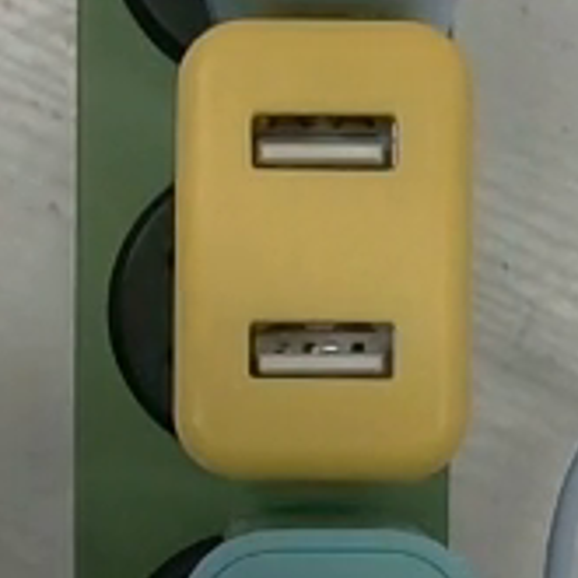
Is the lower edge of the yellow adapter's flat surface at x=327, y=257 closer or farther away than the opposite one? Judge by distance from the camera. closer
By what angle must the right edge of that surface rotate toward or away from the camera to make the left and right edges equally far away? turn it 1 degree away from the camera
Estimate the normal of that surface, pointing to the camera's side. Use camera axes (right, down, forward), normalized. (-0.05, -0.14, -0.99)
